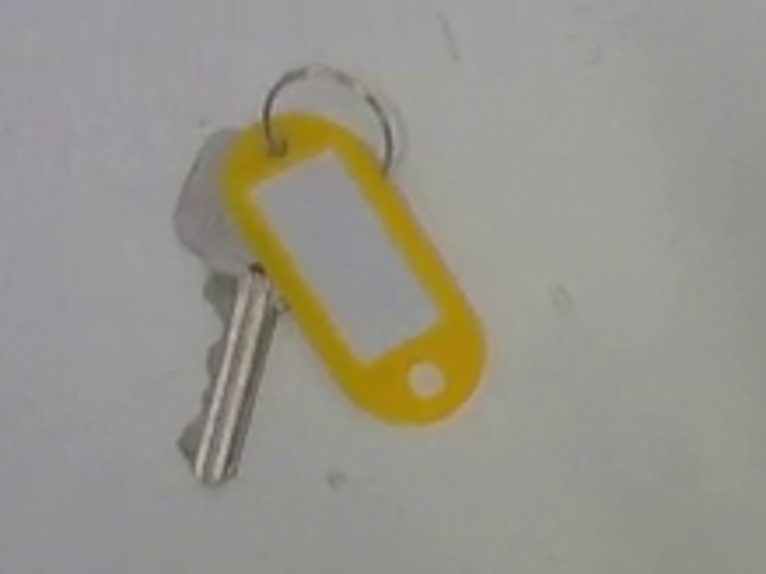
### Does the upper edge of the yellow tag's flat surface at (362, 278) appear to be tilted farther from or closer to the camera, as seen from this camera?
Farther.

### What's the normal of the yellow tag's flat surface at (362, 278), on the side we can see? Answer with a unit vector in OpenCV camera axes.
(-0.23, -0.39, -0.89)

